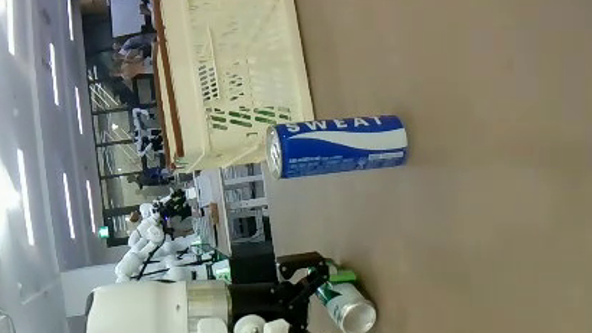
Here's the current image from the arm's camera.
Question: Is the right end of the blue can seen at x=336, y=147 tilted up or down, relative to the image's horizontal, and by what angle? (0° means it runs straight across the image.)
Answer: 6° up

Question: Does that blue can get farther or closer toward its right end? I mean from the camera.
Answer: farther

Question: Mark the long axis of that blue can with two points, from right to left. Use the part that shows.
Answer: x=406, y=139 and x=266, y=155

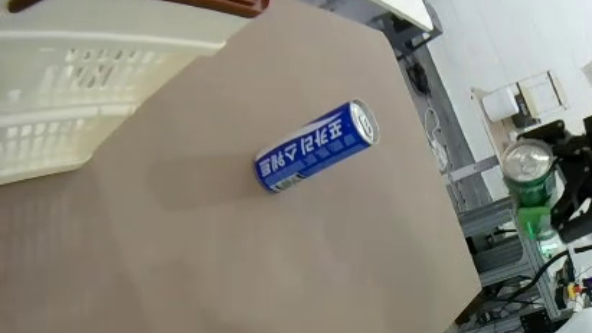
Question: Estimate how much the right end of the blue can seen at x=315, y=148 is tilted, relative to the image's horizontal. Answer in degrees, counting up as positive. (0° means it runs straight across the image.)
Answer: 30

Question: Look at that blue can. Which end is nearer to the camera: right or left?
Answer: right

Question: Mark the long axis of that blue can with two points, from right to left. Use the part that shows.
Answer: x=373, y=117 and x=258, y=182

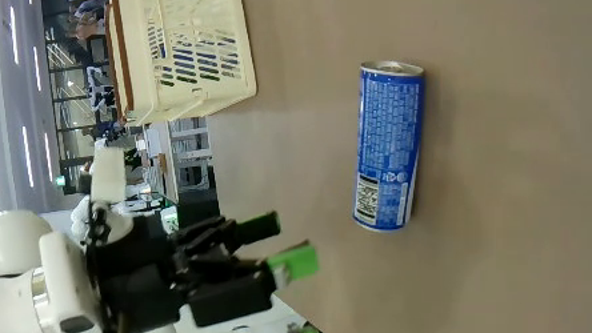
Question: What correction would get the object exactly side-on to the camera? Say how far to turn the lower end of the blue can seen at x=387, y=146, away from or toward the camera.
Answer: turn it 18° toward the camera

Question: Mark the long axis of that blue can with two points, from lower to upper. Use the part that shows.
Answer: x=379, y=230 and x=391, y=61

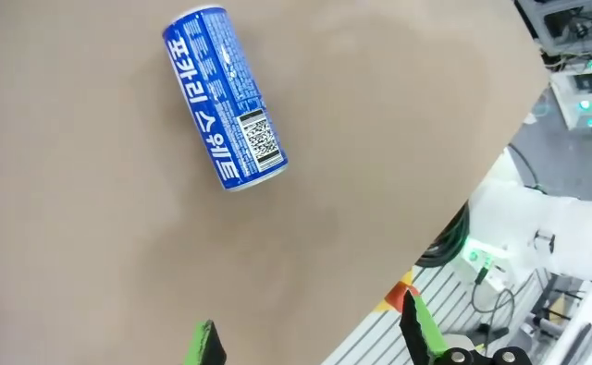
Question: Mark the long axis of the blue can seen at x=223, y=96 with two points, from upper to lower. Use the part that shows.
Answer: x=190, y=10 and x=257, y=183

